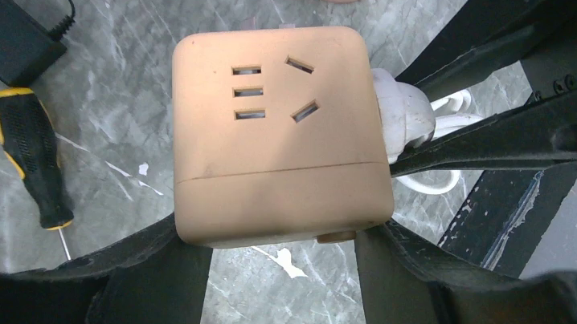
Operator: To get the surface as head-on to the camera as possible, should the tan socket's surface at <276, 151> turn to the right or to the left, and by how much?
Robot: turn it left by 1 degree
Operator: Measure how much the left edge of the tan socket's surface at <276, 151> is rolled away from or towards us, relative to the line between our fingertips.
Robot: towards by 5 degrees
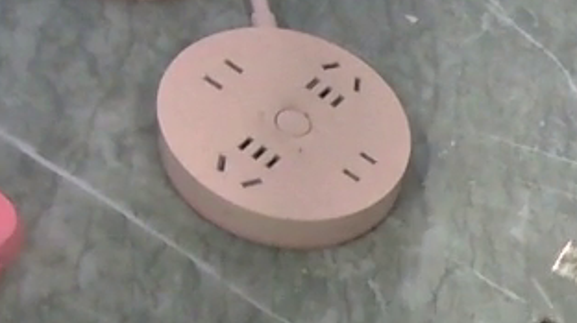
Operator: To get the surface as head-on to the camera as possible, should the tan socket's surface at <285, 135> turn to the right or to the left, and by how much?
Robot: turn it left by 6 degrees
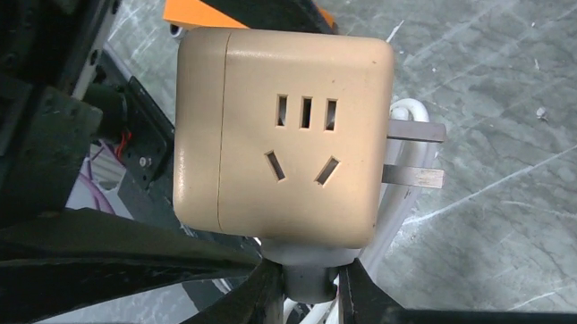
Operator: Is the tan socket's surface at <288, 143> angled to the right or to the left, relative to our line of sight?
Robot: left
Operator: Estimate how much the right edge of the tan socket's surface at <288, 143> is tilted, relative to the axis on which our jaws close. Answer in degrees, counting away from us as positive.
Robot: -6
